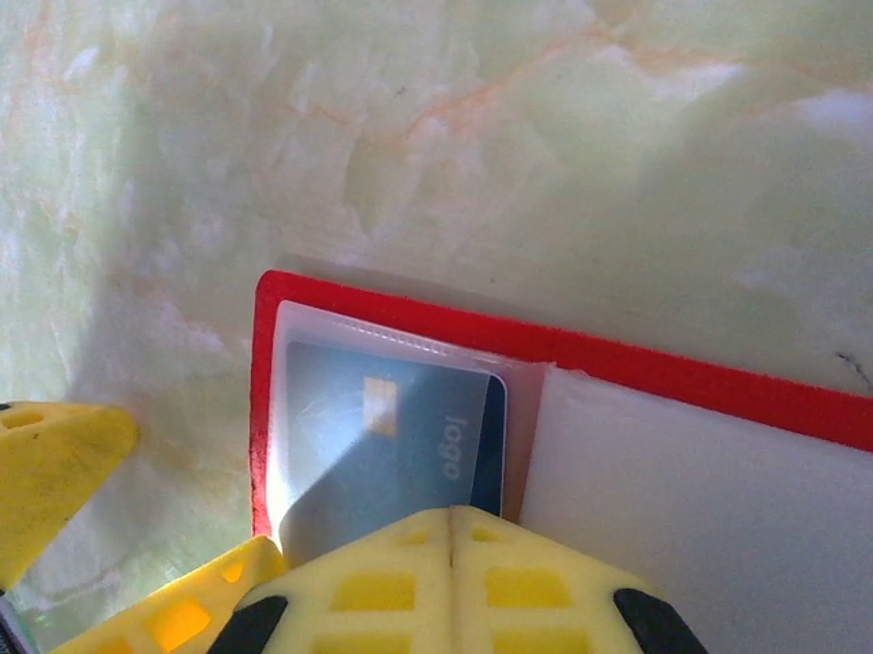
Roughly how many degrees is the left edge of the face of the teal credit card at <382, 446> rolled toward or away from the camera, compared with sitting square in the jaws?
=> away from the camera by 33°
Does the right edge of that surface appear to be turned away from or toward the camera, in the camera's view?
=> toward the camera
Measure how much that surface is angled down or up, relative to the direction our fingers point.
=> up by 20°
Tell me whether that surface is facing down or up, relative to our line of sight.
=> down
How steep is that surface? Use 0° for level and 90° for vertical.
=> 2°
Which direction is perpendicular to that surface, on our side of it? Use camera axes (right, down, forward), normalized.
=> [-0.56, 0.08, -0.82]
